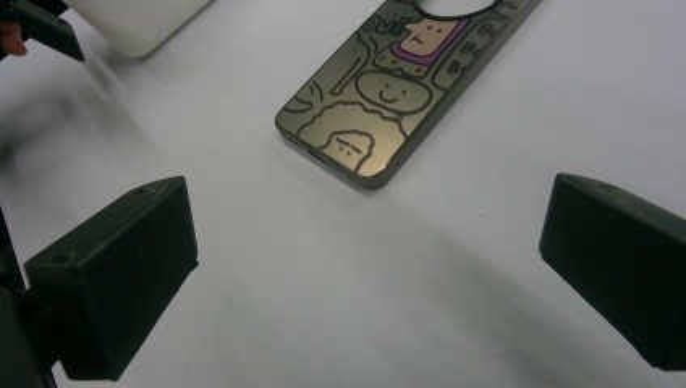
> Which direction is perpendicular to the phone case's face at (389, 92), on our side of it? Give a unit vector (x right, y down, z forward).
(-0.30, -0.45, -0.84)
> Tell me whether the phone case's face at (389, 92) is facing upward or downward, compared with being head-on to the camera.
Upward.
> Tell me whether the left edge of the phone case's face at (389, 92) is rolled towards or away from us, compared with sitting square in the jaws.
Away from us.
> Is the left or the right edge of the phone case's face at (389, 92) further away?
The left edge.
